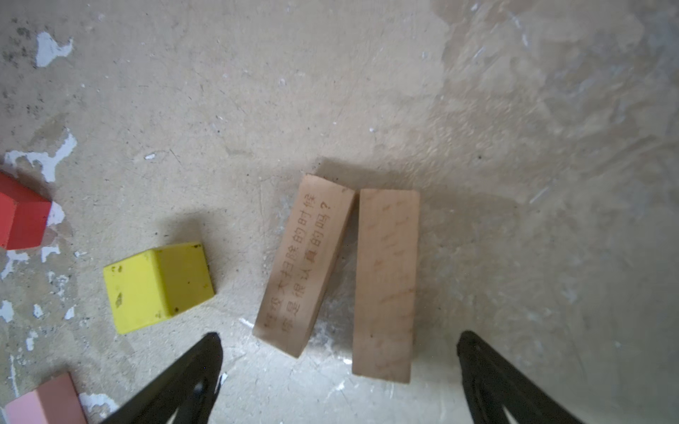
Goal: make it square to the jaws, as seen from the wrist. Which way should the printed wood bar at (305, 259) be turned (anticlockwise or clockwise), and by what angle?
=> turn it anticlockwise by 20 deg
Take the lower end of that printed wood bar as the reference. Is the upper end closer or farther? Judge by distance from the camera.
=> closer
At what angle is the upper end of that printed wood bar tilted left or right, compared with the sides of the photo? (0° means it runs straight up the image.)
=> right by 17 deg
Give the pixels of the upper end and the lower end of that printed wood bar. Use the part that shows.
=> (329, 181) and (276, 351)
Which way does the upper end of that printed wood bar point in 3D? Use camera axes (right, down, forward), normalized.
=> [0.32, -0.94, -0.07]
